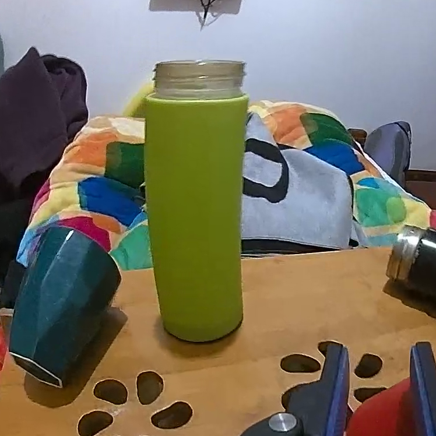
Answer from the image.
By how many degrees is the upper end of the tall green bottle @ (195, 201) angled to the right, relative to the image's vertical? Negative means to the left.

-3

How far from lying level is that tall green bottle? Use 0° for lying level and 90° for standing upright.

88°.

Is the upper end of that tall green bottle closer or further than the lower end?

Closer.

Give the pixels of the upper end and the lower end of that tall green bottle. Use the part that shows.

(198, 60) and (211, 341)

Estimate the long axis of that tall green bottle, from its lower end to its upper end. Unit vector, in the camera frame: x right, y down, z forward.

[-0.04, -0.90, -0.43]

